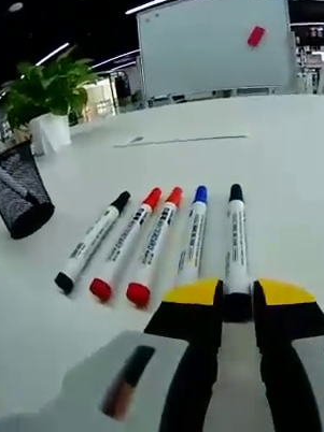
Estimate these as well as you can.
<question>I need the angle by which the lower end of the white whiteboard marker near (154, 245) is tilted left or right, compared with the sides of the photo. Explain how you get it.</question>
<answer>Ends: lower (133, 304); upper (178, 187)
Result: left by 21 degrees</answer>
